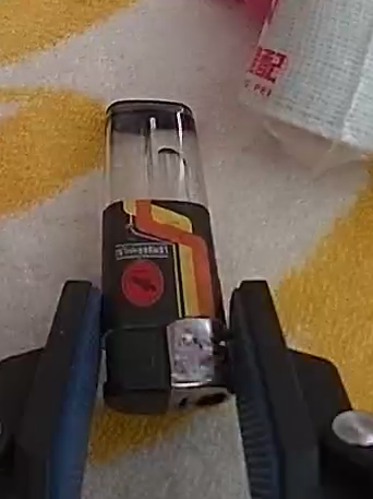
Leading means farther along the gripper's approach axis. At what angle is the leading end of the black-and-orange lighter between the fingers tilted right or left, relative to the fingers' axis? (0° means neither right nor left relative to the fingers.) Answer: Left by 1 degree
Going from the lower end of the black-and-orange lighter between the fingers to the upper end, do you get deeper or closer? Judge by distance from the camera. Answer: Deeper
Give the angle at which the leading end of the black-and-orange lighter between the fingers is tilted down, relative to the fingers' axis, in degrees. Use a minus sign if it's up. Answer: -26
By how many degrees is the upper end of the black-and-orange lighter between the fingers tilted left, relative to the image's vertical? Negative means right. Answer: 1
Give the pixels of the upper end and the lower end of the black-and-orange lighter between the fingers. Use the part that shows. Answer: (158,99) and (162,413)
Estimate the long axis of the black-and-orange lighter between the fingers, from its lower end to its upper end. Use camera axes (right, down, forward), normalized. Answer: (-0.04, -0.78, 0.63)
